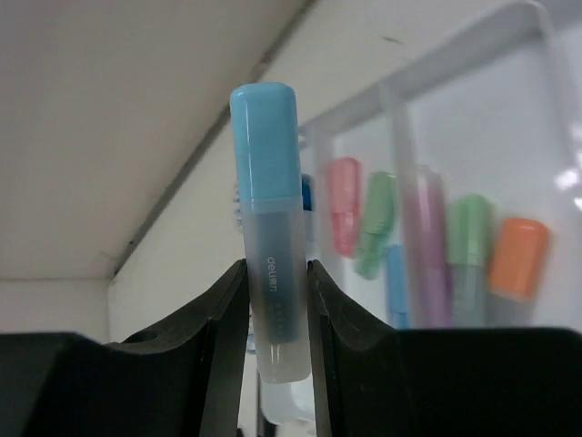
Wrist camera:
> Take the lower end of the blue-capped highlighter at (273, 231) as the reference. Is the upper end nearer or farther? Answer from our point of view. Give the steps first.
Ends: upper (260, 83); lower (287, 382)
Axis, lower to upper (right, down, forward): (-0.08, -0.99, -0.13)
Result: nearer
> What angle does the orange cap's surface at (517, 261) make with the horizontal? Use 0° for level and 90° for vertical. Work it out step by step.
Normal (right, down, forward): (-0.63, -0.10, -0.77)
Up: (-0.76, -0.14, -0.64)
Result: 11°
